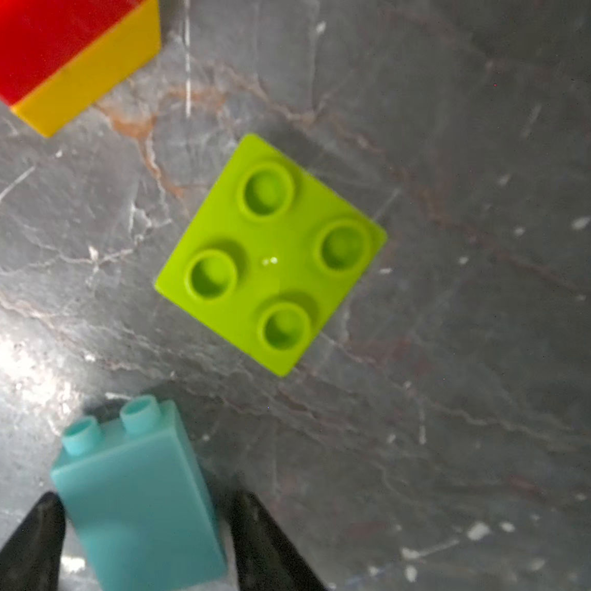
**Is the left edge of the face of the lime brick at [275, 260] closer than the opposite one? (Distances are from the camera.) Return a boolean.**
true

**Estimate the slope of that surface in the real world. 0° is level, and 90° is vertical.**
1°

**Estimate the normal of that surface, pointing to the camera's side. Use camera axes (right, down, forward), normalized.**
[0.32, 0.17, -0.93]

